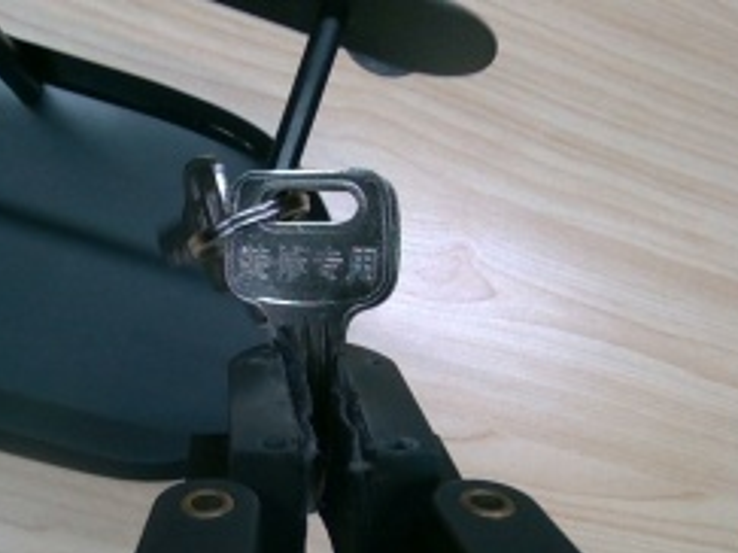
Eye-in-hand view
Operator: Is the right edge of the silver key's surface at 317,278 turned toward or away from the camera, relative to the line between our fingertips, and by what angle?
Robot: 2 degrees toward
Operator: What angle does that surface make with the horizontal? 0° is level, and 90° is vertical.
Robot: 13 degrees
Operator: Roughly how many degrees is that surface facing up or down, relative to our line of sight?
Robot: 7 degrees down
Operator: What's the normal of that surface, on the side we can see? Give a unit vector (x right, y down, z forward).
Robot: [0.13, 0.12, -0.98]
